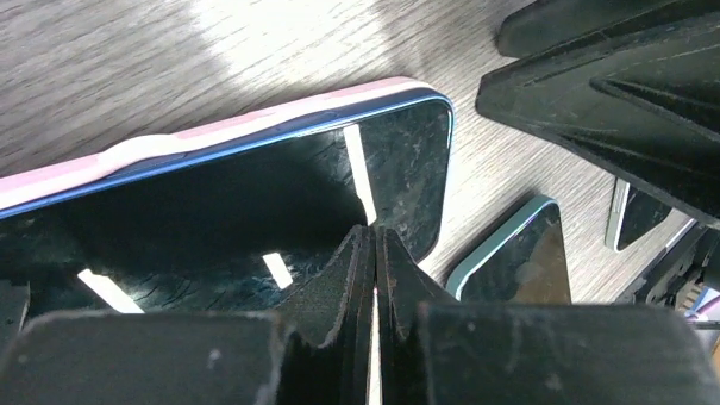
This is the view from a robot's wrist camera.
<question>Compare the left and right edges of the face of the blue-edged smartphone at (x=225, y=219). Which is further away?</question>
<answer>The right edge</answer>
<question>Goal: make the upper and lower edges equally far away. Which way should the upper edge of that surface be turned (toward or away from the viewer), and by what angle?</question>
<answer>Turn it 33° away from the viewer</answer>
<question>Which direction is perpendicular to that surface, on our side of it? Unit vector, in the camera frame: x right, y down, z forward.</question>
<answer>x=0.52, y=0.49, z=-0.70</answer>
